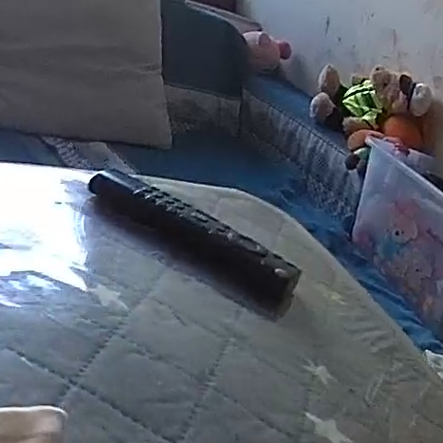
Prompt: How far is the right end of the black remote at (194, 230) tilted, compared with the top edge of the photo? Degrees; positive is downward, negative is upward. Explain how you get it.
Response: Ends: right (292, 291); left (92, 173)
Result: 30

